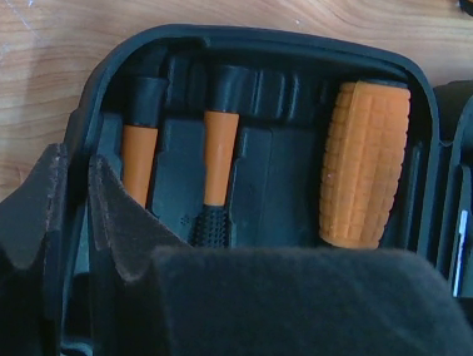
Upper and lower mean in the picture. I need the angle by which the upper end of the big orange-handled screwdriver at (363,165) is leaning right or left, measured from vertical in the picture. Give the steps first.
Ends: upper (381,83); lower (344,248)
Result: 13 degrees right
